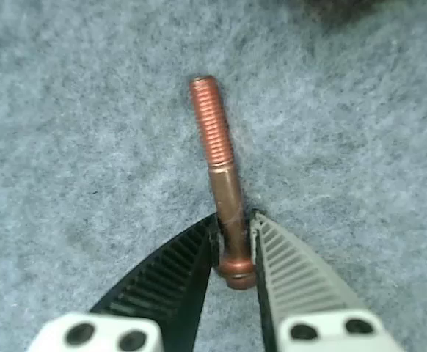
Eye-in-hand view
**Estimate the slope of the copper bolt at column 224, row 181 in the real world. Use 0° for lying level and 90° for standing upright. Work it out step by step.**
Ends: upper column 204, row 75; lower column 244, row 289
Axis, lower to upper (right, down, forward): [-0.19, -0.93, -0.31]
Up: [-0.13, 0.38, -0.91]
Result: 3 degrees.

